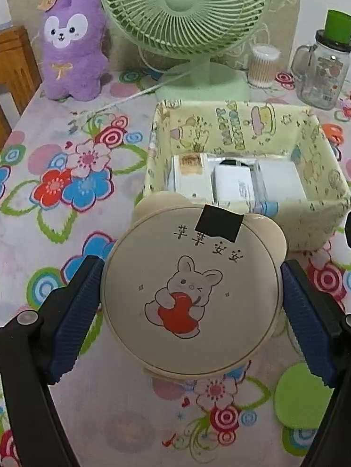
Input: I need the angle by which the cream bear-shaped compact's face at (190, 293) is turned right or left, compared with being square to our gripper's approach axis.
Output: 1 deg left
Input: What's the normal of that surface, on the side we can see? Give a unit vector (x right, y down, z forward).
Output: (-0.04, -0.31, -0.95)
